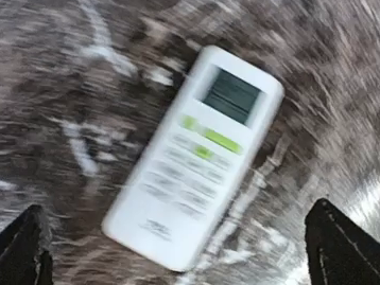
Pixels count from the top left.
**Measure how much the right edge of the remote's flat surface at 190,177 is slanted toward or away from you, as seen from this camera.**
Away by 7 deg

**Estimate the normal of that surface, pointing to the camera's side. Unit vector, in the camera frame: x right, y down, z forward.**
(0.12, -0.15, -0.98)

